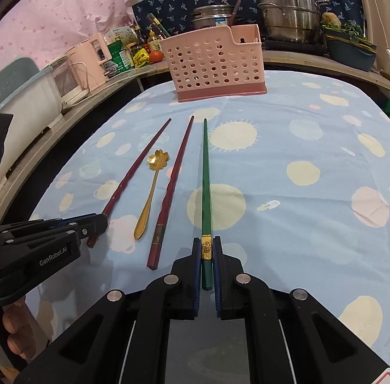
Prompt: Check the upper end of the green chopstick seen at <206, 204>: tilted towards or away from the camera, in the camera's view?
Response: away

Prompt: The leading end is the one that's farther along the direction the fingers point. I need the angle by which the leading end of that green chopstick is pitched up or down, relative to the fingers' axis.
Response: 31 deg up

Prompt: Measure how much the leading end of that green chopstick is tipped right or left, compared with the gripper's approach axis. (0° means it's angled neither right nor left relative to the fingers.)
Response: 1 deg left

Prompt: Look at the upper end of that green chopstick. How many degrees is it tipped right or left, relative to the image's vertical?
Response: 1 deg left

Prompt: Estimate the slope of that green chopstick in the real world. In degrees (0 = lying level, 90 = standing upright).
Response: 6 deg

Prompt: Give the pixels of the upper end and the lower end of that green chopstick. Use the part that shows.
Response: <205, 118> and <207, 290>

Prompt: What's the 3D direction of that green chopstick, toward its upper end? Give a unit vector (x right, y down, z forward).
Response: (0.03, -0.69, 0.72)

